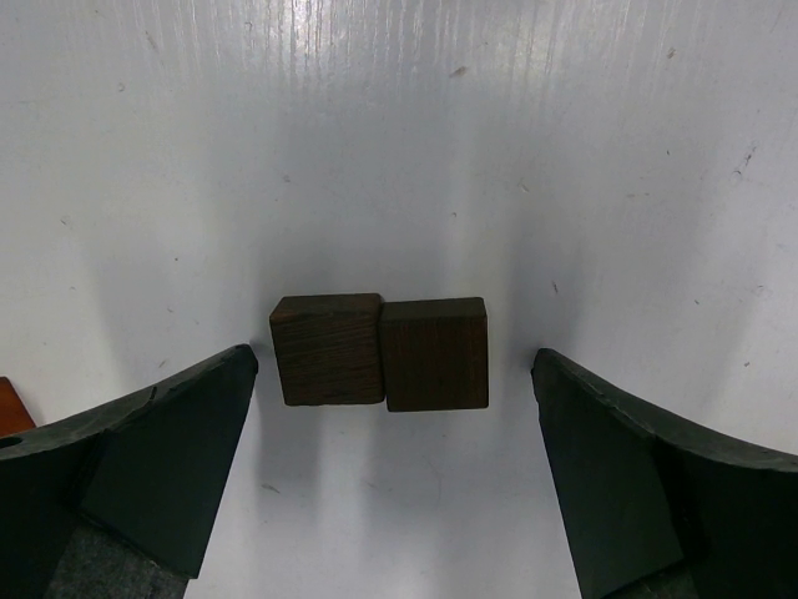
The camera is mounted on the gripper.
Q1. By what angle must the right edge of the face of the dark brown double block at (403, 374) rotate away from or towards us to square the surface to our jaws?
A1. turn it 3° away from us

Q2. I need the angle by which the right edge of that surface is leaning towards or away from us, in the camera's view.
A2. 5° towards us

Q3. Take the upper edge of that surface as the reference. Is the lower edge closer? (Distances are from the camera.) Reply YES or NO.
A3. NO

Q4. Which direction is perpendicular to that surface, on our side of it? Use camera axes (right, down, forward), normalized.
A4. x=-0.09, y=0.34, z=-0.94

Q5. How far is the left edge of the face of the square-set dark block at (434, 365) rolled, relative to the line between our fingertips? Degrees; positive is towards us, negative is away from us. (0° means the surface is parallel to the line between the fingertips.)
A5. -1

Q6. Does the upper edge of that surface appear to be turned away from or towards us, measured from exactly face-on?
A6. towards us

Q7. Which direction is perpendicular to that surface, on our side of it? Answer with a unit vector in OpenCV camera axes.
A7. x=-0.05, y=0.35, z=-0.93

